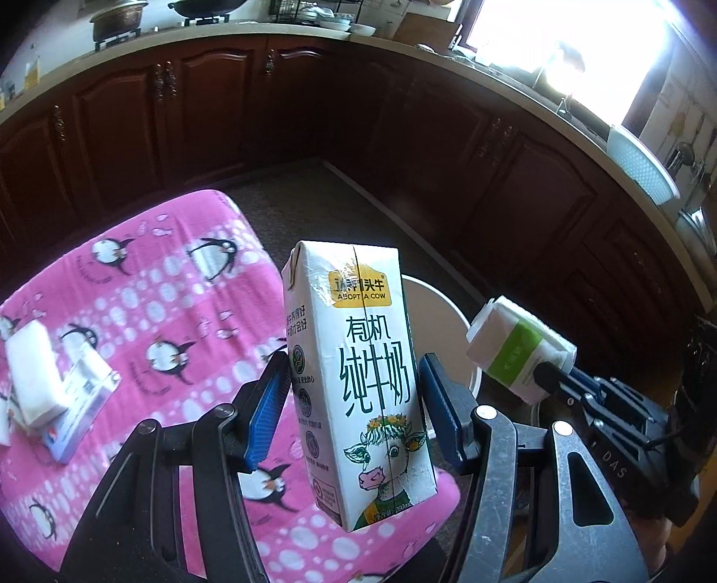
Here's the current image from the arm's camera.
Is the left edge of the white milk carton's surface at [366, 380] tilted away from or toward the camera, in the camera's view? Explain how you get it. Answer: Normal (right, down, forward): [0.40, -0.29, -0.87]
Result: Toward.
